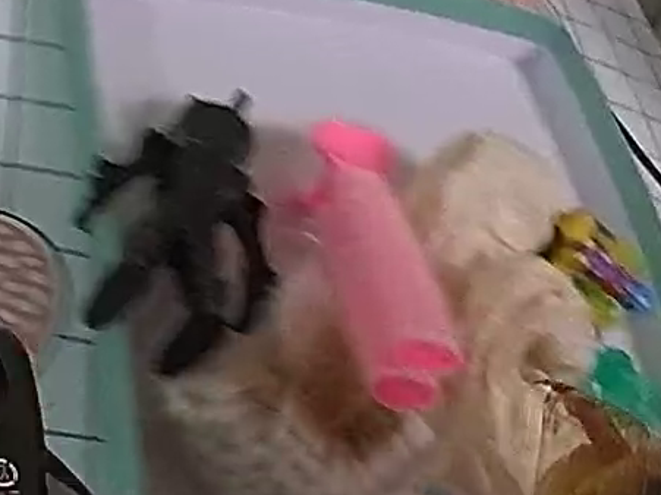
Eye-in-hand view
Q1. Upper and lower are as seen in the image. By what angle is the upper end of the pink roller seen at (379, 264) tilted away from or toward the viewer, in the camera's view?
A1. 52 degrees away

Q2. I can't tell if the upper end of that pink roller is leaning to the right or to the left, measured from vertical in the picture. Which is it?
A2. Left

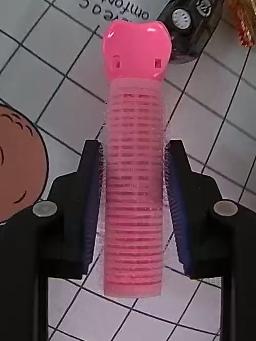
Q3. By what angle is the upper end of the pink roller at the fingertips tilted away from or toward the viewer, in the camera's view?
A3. 5 degrees away

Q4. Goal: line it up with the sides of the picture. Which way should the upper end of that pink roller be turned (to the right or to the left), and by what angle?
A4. 0 degrees

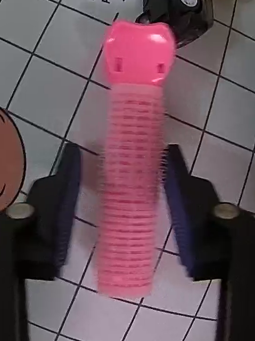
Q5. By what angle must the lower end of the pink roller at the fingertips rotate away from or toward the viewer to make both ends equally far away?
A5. Turn it 1 degree toward the viewer

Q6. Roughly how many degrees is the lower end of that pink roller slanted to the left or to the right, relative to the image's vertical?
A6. 3 degrees left

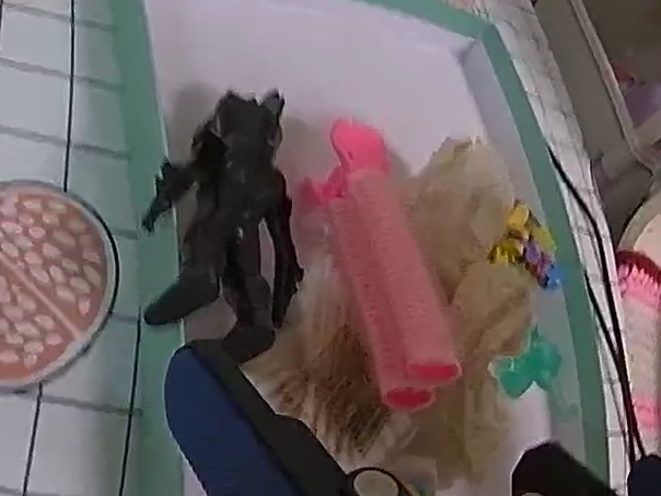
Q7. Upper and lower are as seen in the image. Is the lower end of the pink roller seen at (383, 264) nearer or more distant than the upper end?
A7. Nearer

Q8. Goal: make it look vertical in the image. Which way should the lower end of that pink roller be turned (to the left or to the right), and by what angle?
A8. Turn it 20 degrees left

